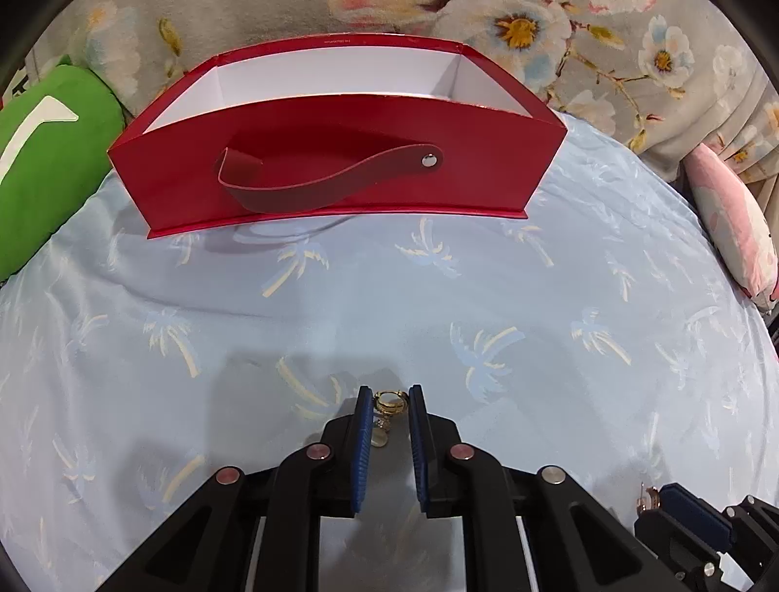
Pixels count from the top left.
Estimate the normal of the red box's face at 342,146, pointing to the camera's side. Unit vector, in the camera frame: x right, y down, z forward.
x=0.11, y=0.86, z=-0.51

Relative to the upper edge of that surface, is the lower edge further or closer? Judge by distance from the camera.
further

